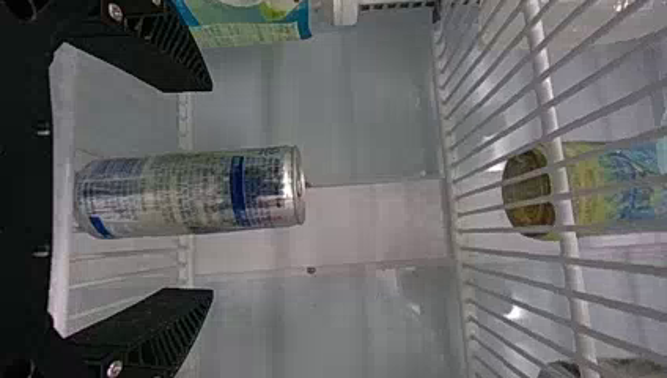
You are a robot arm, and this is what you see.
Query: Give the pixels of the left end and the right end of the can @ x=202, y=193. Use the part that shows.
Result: x=73, y=203 and x=305, y=186
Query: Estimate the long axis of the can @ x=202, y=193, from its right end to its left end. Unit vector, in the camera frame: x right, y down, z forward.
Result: x=-1.00, y=0.07, z=-0.01
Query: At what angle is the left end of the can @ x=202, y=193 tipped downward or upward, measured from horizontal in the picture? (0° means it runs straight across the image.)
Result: down by 4°
